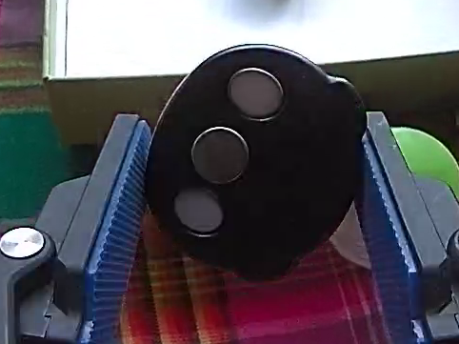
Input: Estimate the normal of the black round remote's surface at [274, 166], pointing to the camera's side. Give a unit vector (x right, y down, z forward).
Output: (-0.12, 0.16, -0.98)
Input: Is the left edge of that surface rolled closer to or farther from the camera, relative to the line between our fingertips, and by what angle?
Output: 6° farther
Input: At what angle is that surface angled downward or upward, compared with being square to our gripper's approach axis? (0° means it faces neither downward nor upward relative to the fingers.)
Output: 25° up
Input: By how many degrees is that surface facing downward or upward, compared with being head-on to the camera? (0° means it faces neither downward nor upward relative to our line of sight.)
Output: 9° down
